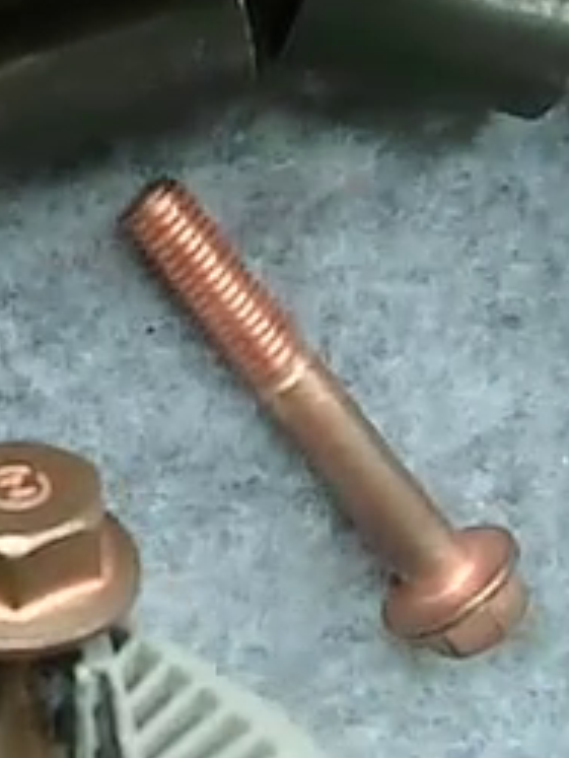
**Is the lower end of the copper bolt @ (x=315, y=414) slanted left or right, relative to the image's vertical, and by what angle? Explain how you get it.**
Ends: lower (x=494, y=645); upper (x=143, y=192)
Result: 38 degrees right

